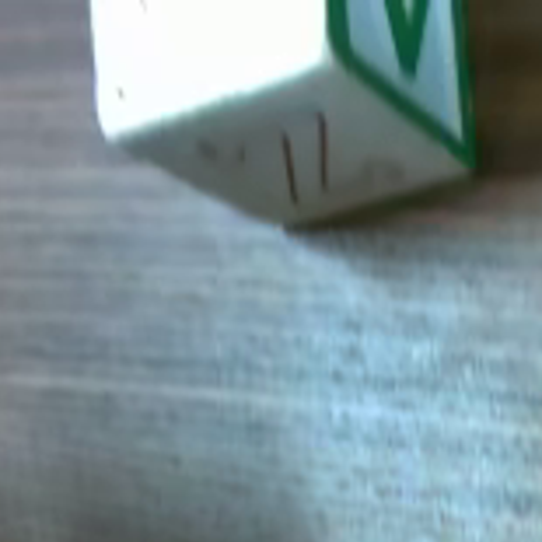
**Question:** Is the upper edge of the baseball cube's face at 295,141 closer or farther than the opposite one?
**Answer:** Closer

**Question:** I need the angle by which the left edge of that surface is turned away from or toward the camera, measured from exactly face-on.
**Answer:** Toward by 3 degrees

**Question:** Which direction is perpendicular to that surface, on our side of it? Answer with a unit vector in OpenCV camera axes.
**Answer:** (0.03, 0.92, -0.39)

